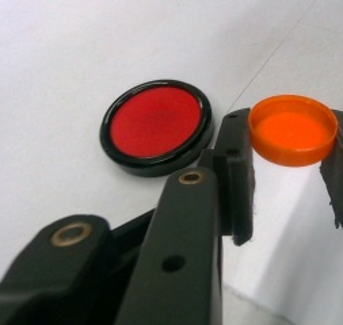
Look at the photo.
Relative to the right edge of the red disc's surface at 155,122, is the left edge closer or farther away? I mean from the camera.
Farther away.
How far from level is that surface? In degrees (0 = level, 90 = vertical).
0 deg.
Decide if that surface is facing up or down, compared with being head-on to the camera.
Up.
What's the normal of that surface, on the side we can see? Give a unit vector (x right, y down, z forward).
x=-0.30, y=-0.52, z=-0.80
